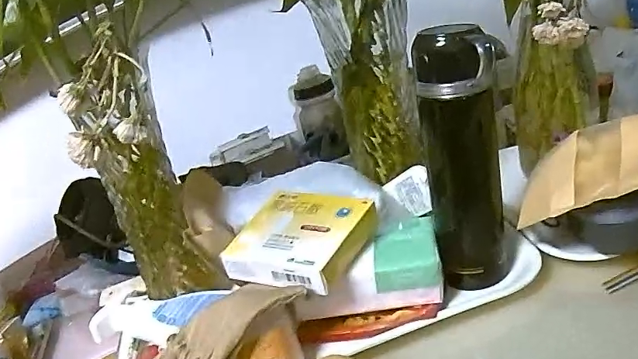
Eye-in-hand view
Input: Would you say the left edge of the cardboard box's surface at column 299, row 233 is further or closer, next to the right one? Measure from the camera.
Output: further
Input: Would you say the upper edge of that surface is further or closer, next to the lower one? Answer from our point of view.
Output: further
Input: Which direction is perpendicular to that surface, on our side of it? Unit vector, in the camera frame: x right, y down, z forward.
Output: (-0.23, -0.83, -0.50)
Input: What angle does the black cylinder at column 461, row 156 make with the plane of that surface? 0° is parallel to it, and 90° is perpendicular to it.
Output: 80 degrees
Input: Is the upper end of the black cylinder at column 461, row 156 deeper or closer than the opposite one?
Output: closer
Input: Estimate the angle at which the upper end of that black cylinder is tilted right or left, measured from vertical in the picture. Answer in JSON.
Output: {"direction": "left", "degrees": 6}
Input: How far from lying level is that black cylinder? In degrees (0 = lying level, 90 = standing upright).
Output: 87 degrees
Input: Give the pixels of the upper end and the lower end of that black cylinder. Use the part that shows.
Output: column 449, row 24 and column 475, row 289
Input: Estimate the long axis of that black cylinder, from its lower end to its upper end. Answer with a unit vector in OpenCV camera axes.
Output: (-0.23, -0.91, -0.35)
